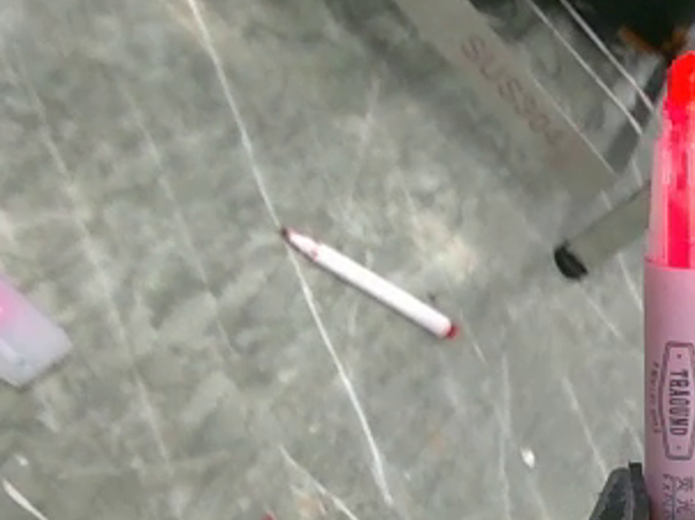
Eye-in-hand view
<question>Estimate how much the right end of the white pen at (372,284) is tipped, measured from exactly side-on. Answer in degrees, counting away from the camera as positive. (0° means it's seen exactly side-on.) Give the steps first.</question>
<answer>Ends: right (455,334); left (282,230)
Axis, left to right (right, down, forward): (0.83, 0.52, 0.21)
Result: 14</answer>
